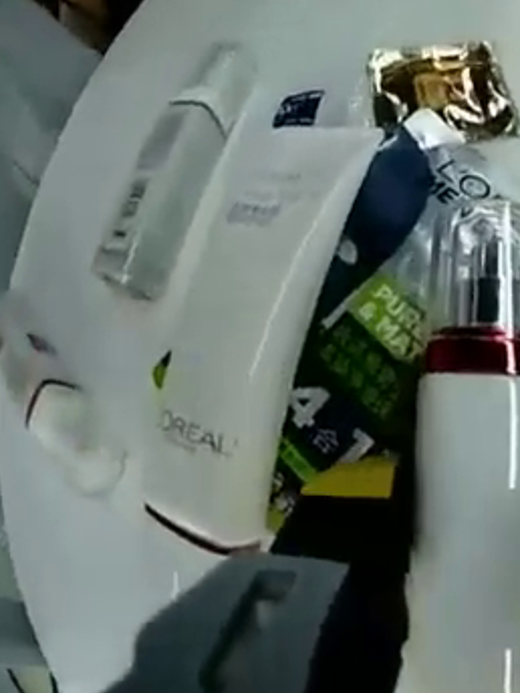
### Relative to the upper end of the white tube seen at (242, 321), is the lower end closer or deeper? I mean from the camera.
closer

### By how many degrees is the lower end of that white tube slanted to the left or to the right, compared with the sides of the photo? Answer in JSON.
{"direction": "left", "degrees": 17}

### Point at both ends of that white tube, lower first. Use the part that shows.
(199, 546) and (329, 107)

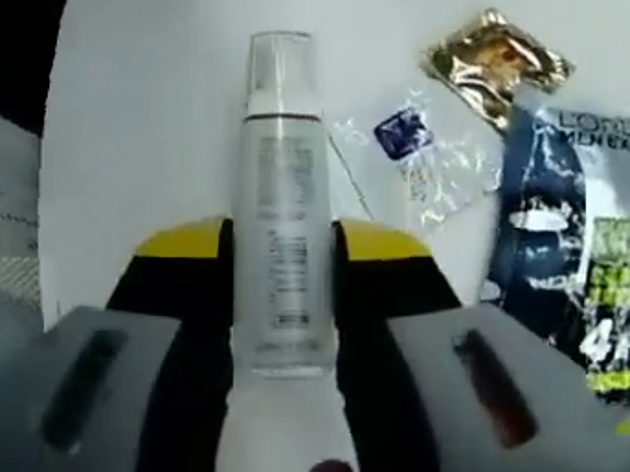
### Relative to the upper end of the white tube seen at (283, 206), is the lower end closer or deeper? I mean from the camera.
closer

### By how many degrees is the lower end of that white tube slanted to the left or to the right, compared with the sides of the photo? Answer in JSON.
{"direction": "none", "degrees": 0}

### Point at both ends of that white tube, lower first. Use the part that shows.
(284, 375) and (283, 33)

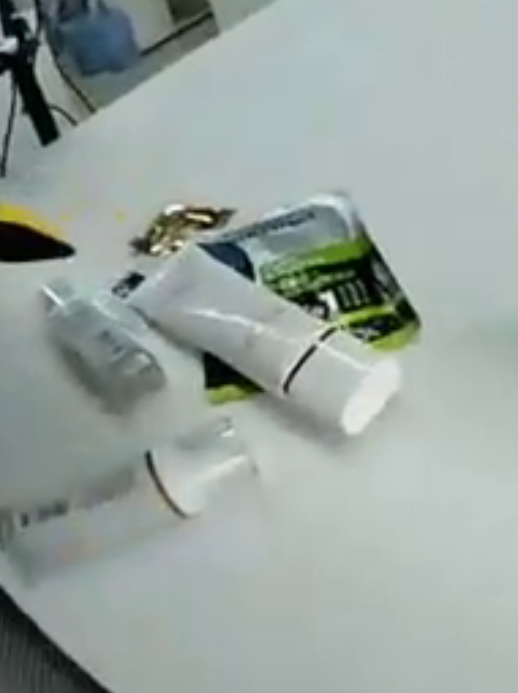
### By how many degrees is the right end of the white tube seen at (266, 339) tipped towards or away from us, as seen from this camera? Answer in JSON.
{"direction": "towards", "degrees": 48}

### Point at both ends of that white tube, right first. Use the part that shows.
(389, 404) and (146, 268)

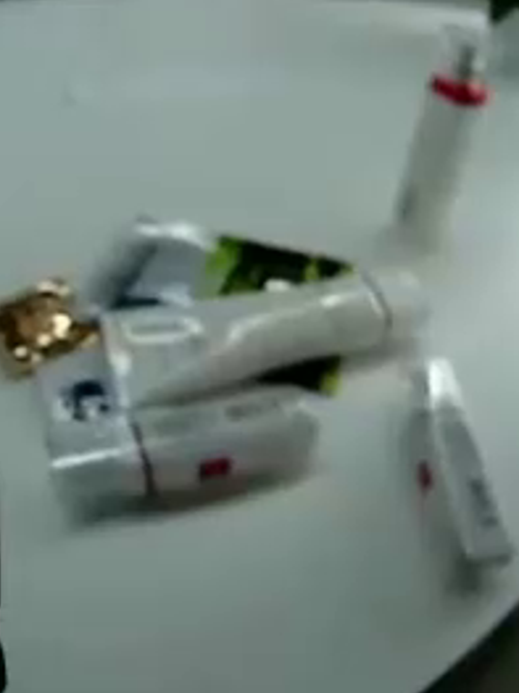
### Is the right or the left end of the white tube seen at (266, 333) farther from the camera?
right

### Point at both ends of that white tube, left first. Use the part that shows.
(109, 367) and (422, 293)

